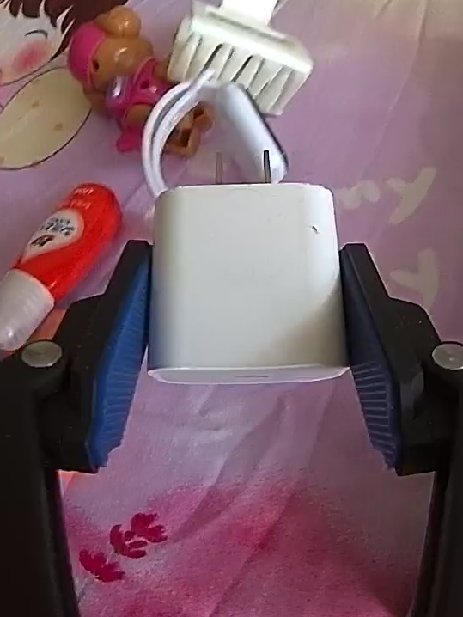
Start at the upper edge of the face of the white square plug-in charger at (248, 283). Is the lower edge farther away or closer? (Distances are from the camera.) closer
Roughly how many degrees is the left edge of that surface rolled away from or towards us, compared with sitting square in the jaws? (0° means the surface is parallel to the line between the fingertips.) away by 1°
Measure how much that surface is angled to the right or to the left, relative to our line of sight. 0°
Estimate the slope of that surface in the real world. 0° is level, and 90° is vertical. 14°
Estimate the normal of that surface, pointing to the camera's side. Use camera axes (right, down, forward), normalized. [-0.03, -0.21, -0.98]
